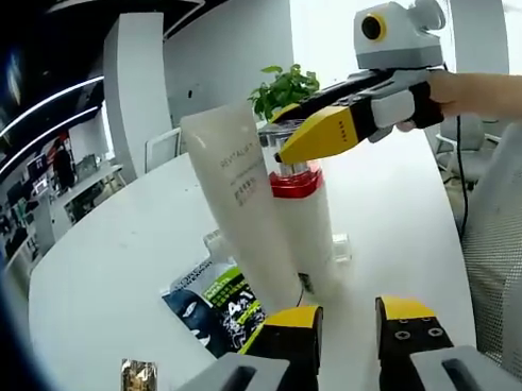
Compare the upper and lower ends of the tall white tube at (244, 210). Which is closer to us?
the upper end
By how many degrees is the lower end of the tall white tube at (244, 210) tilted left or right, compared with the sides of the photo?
right by 20°
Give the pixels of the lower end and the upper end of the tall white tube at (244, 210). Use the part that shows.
(288, 309) and (214, 106)
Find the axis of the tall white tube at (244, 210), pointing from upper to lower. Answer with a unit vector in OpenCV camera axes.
x=0.28, y=0.89, z=0.37
